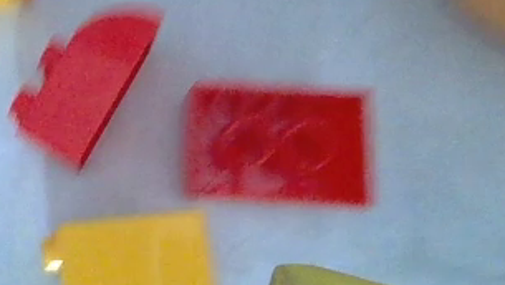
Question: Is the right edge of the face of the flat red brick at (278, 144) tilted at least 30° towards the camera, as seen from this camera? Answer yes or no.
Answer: No.

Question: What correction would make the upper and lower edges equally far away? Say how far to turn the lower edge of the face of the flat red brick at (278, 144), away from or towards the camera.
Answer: Turn it away from the camera by 7°.

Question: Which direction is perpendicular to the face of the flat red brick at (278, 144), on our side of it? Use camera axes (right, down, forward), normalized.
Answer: [0.22, -0.12, -0.97]

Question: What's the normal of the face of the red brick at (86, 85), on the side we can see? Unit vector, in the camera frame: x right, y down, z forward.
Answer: [0.23, -0.14, -0.96]

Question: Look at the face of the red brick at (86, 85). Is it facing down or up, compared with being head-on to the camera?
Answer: Up.

